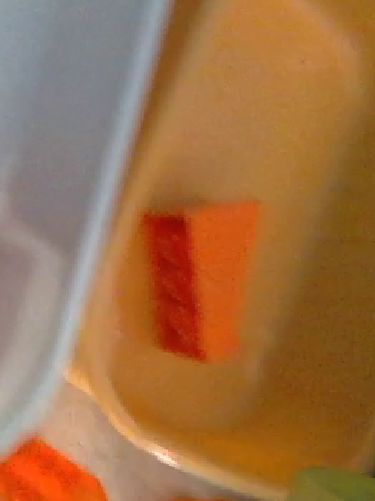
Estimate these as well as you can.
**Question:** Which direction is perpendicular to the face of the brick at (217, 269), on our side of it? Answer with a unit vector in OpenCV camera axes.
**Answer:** x=0.63, y=0.06, z=-0.77

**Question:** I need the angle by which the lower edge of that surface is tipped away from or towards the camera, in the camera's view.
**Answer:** away from the camera by 6°

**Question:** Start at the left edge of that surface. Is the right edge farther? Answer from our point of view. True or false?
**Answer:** true

